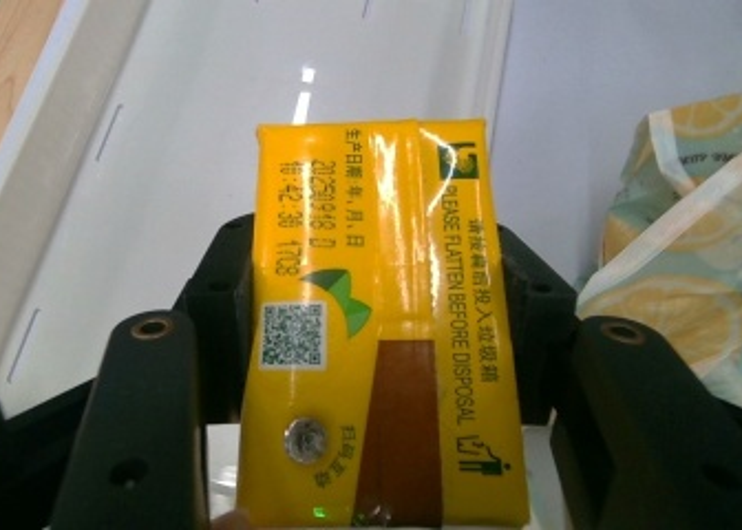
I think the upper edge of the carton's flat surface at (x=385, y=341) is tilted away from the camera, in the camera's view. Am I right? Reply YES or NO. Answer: YES
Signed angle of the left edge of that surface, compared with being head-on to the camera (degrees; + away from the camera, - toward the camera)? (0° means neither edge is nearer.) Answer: -4
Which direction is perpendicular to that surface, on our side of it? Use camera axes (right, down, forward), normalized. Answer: [0.04, -0.31, -0.95]
